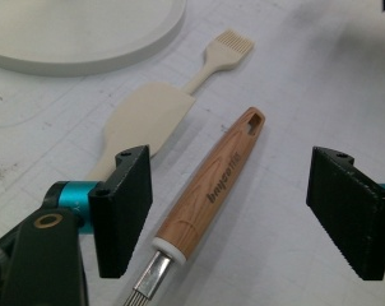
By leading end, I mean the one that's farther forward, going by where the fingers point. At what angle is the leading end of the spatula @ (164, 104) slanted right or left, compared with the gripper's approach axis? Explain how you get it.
Ends: right (248, 36); left (79, 172)
Axis, left to right (right, down, forward): (0.58, -0.61, 0.54)
Fingers: (0.04, -0.32, 0.95)
Result: 37° right
